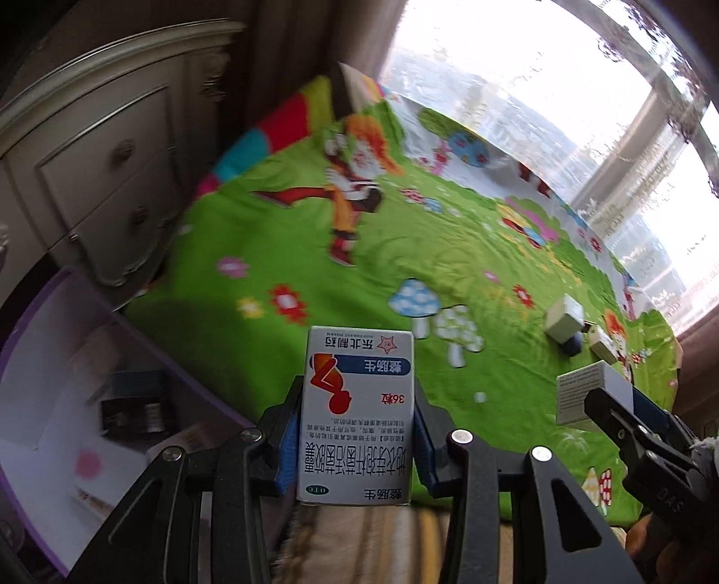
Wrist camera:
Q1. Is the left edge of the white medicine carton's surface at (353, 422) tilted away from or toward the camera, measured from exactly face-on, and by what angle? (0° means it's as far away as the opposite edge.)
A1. 4° toward

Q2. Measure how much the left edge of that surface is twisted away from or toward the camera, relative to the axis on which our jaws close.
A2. 4° toward

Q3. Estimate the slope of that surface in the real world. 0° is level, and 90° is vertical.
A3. 13°

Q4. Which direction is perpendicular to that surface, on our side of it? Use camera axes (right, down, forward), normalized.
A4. (0.09, -0.47, -0.88)

